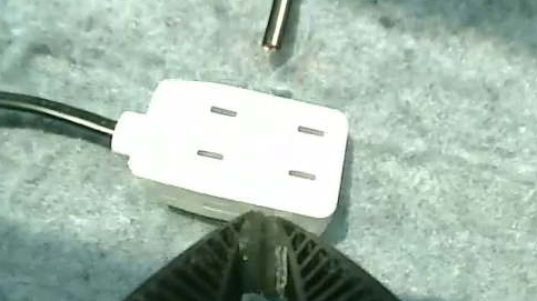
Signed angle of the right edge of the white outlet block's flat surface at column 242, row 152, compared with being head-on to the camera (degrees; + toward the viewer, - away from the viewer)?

4

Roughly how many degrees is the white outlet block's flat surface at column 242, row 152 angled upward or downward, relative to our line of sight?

Up by 6°

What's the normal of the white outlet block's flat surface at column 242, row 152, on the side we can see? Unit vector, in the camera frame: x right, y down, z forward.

x=-0.03, y=-0.11, z=-0.99

